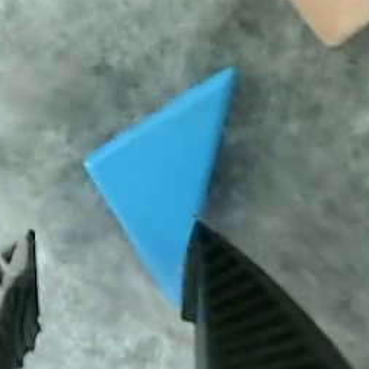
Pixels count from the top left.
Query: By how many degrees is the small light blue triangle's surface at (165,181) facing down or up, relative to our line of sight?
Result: 14° down
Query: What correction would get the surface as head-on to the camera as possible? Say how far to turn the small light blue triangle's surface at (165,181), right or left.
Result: 0°
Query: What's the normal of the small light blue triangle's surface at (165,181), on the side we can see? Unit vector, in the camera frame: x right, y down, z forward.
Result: (0.02, 0.24, -0.97)
